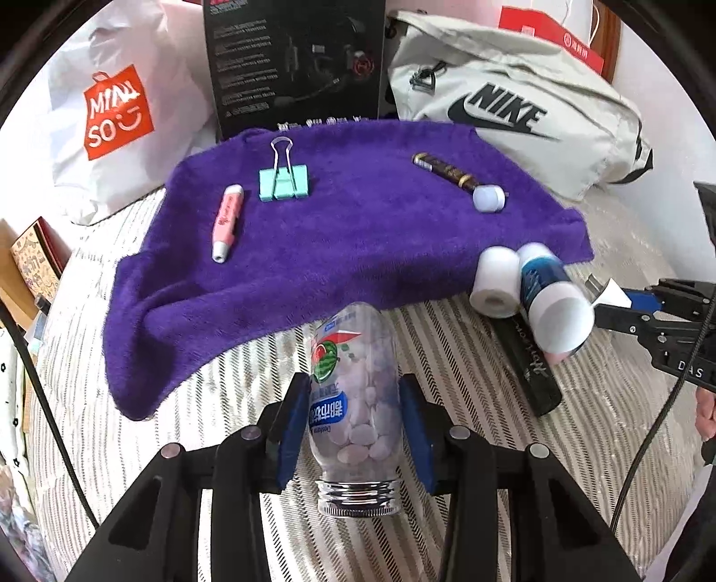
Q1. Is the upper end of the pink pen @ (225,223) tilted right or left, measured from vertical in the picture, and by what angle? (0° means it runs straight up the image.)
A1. 13° right.

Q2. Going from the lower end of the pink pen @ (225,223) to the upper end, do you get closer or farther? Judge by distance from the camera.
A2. Farther.

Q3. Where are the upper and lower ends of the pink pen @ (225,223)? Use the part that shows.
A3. (236,184) and (217,262)

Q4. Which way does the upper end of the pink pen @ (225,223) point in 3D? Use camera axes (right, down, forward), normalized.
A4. [-0.17, -0.81, 0.56]

